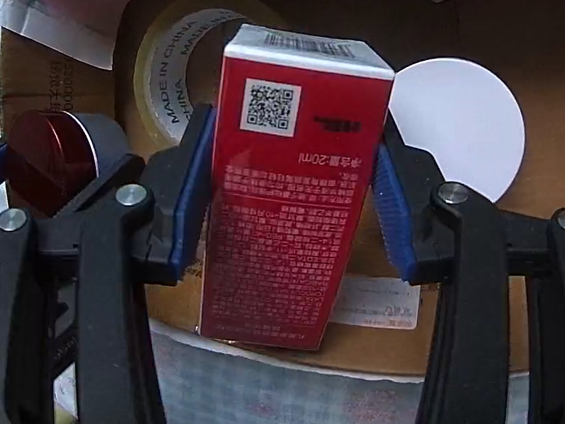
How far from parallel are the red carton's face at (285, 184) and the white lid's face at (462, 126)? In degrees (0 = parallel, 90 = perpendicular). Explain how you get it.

Normal (right, down, forward): x=-0.04, y=0.51, z=-0.86
Other normal: x=-0.40, y=0.32, z=-0.86
Result: 23 deg

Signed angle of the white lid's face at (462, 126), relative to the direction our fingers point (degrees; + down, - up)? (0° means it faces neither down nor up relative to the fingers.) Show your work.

Normal (right, down, forward): x=-0.40, y=0.32, z=-0.86
Fingers: x=0.01, y=-0.68, z=0.74
Result: -22

